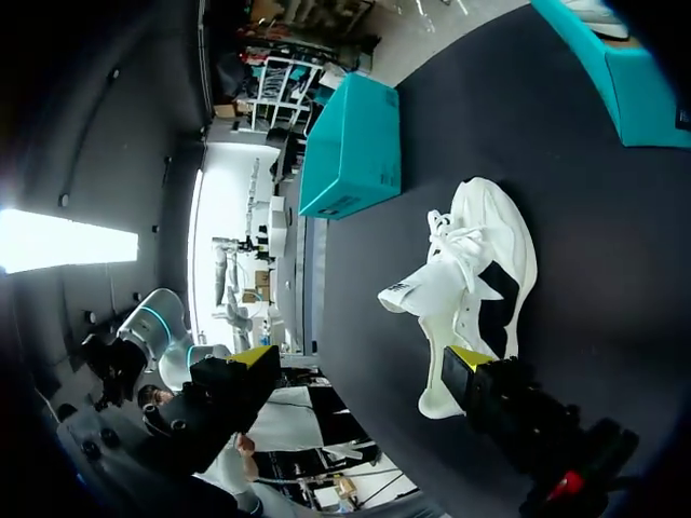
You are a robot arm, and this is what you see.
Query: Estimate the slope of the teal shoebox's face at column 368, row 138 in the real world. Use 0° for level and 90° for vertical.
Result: 88°.
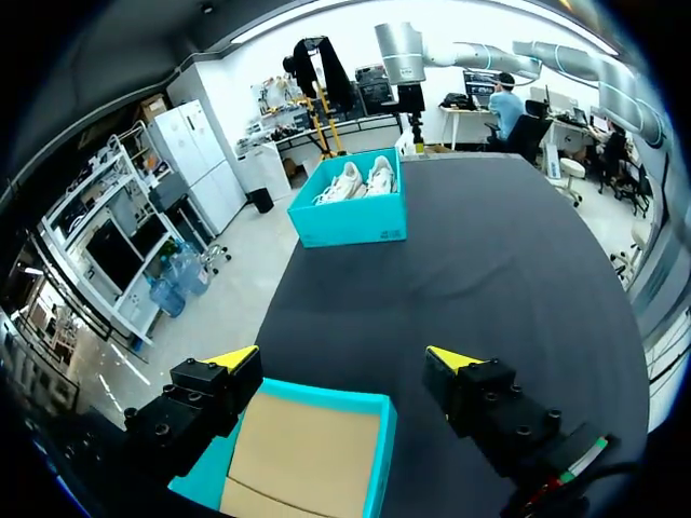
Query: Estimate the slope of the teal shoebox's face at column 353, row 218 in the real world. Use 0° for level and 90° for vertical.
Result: 89°.
